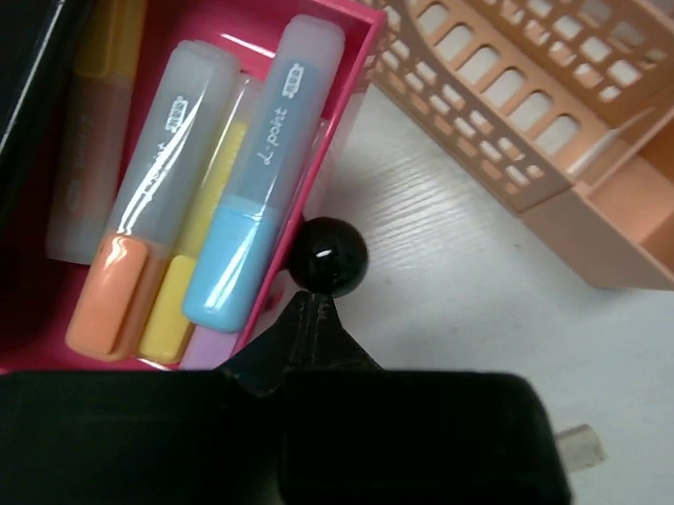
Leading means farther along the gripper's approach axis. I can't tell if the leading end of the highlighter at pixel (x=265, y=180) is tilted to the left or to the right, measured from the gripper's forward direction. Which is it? Right.
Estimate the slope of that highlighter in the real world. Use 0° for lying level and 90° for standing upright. 1°.
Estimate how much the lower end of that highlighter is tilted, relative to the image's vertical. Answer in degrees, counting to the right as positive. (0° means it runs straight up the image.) -20
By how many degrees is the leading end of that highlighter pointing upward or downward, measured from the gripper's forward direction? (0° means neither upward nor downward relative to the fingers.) 39° up.
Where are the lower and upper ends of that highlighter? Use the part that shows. (x=210, y=328) and (x=324, y=19)
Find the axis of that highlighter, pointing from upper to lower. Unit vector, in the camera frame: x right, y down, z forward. (-0.34, 0.94, -0.02)
